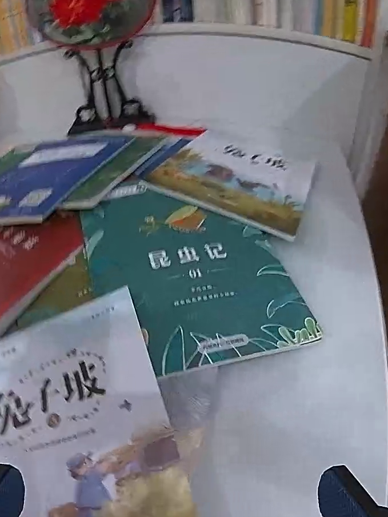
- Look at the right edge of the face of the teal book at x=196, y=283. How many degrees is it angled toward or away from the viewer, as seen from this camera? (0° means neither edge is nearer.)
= away from the viewer by 6 deg
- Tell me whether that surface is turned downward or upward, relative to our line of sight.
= upward
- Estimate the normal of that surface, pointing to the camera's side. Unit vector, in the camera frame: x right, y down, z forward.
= [0.07, -0.69, -0.72]
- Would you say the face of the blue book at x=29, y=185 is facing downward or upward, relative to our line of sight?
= upward
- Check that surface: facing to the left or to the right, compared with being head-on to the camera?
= to the left
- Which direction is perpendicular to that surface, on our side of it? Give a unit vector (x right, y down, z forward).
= [-0.09, -0.78, -0.62]
